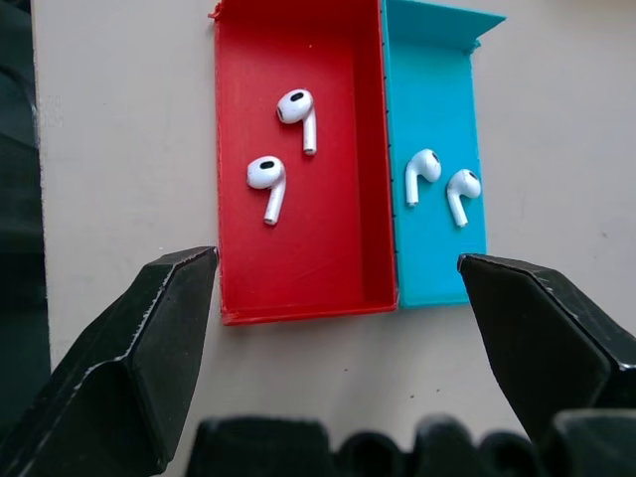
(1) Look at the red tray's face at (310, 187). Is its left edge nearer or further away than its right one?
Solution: Nearer
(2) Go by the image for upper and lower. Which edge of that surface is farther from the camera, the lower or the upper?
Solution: Upper
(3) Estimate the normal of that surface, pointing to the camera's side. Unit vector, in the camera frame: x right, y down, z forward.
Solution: x=0.29, y=-0.11, z=-0.95
